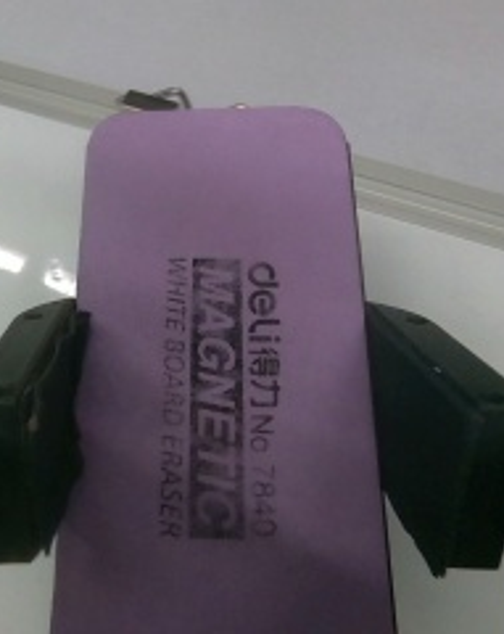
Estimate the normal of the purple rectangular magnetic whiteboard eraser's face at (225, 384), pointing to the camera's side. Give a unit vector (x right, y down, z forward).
[0.08, -0.31, -0.95]
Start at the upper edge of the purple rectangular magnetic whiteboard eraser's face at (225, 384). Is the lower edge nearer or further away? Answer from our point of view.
nearer
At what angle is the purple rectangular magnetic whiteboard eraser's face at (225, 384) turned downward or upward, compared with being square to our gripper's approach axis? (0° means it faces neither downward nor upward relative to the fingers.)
36° up
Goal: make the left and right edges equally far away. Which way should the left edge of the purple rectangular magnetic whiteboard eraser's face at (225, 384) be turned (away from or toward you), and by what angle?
turn it 2° away from me
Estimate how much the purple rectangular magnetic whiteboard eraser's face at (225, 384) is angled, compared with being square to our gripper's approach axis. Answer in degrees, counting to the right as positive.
-6
